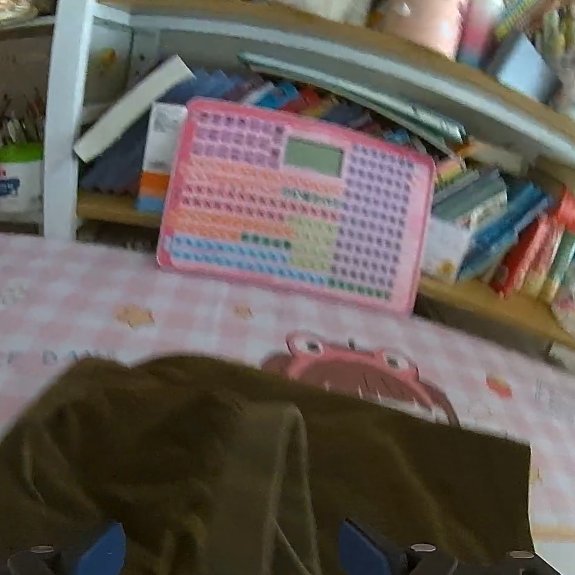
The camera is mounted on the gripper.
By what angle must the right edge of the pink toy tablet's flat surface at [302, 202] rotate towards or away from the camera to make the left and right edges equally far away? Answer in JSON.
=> {"turn": "towards", "degrees": 12}
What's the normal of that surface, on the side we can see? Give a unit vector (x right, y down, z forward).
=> [0.17, 0.01, -0.98]
